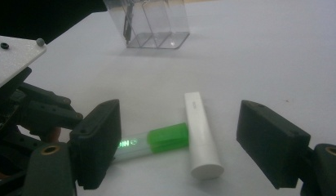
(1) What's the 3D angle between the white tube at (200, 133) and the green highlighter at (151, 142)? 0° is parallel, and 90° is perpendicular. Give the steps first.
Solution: Ends: upper (191, 92); lower (209, 178)
Axis, lower to upper (right, down, forward): (-0.04, -0.67, 0.74)
Other ends: right (189, 134); left (112, 151)
Other axis, left to right: (0.95, -0.26, -0.19)
Result: 90 deg
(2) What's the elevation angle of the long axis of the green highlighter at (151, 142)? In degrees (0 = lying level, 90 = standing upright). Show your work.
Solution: Ends: right (189, 134); left (112, 151)
Axis, left to right (right, down, forward): (0.95, -0.26, -0.19)
Up: (-0.26, -0.68, -0.69)
Result: 4 deg
